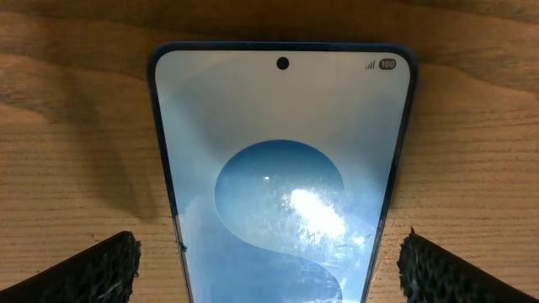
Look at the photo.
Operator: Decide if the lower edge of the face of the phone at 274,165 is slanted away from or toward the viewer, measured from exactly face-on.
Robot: Away.
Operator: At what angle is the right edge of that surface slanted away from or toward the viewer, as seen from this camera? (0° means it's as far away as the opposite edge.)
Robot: Away by 1°.
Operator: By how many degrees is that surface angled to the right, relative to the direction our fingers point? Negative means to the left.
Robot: 1
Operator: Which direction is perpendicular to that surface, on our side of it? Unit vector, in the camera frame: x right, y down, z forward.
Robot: (0.00, 0.42, -0.91)
